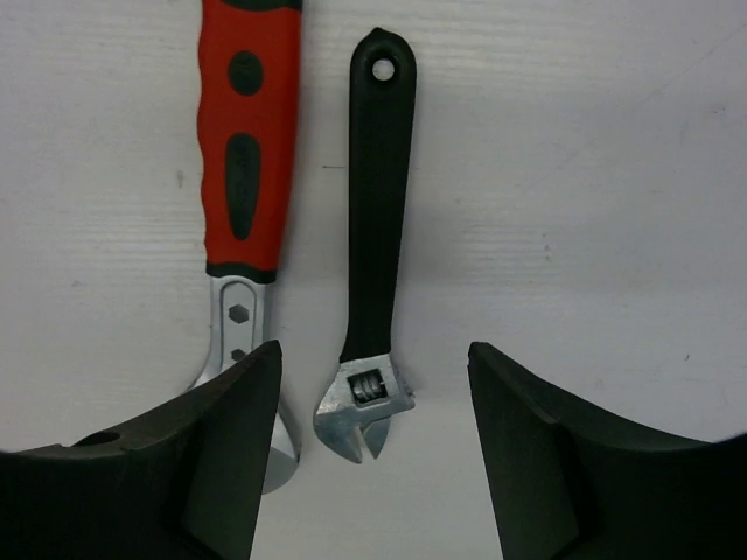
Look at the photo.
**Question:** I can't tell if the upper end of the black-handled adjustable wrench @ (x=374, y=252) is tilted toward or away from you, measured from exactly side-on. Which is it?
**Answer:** Toward me.

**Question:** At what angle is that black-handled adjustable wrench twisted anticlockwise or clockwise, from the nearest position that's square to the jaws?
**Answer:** Clockwise by 4 deg.

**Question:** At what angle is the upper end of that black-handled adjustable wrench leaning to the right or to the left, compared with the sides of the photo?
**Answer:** To the right by 3 deg.

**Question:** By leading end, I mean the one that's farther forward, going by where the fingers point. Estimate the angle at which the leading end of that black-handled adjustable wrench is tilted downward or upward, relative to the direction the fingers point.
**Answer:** Upward by 63 deg.

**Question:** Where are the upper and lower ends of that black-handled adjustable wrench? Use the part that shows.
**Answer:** (x=387, y=29) and (x=361, y=463)

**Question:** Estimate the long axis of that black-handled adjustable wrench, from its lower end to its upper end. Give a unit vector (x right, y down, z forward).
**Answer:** (0.06, -0.94, -0.35)

